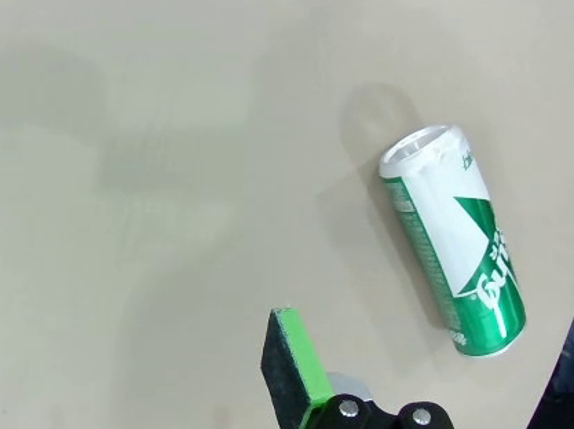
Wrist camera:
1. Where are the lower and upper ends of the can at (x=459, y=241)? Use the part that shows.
(x=494, y=354) and (x=414, y=132)
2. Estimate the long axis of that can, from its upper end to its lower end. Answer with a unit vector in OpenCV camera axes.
x=0.46, y=0.86, z=0.24
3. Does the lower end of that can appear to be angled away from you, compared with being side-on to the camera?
Yes
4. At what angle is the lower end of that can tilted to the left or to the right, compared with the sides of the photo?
To the right by 20 degrees
